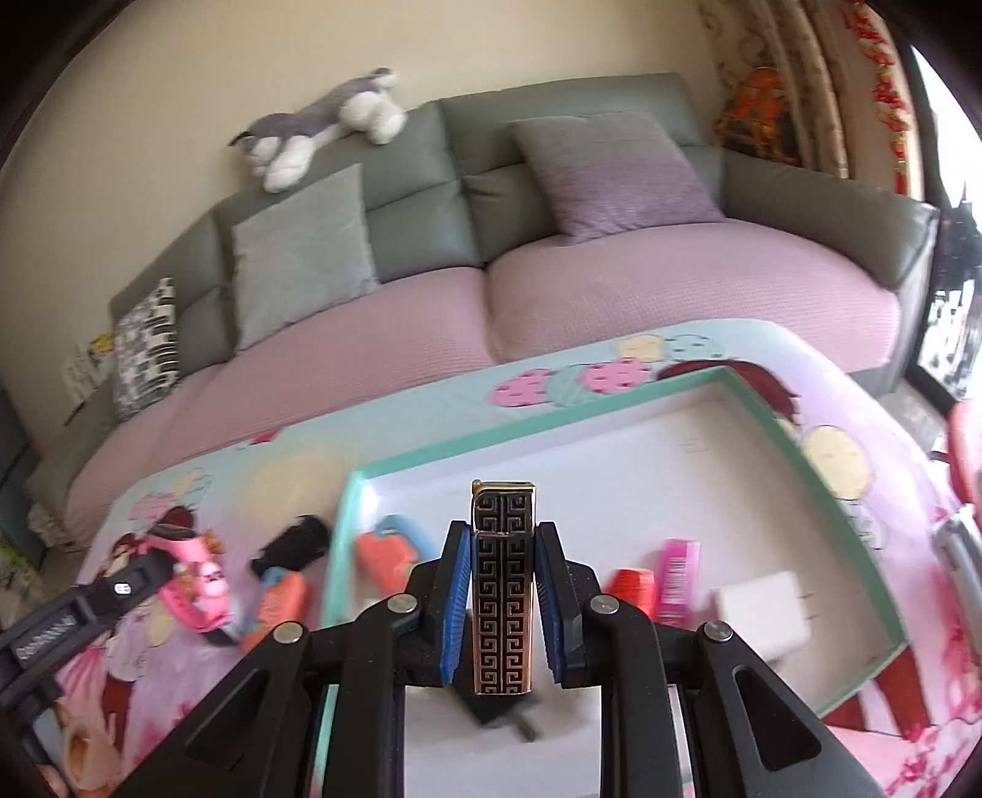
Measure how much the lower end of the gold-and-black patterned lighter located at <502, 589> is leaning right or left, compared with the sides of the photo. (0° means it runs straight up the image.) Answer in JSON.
{"direction": "left", "degrees": 2}

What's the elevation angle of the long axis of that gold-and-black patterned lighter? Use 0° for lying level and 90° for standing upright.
39°.

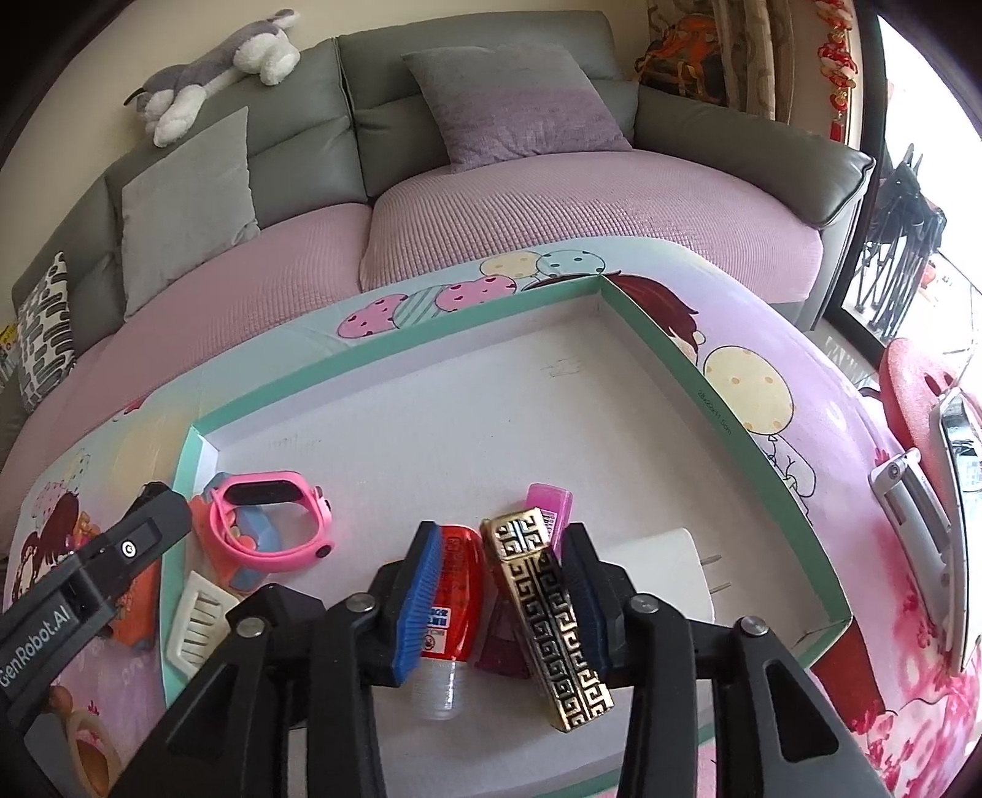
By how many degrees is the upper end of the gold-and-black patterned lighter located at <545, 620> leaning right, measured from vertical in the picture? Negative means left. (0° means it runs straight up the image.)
-21

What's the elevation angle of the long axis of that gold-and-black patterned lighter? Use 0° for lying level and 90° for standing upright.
17°.

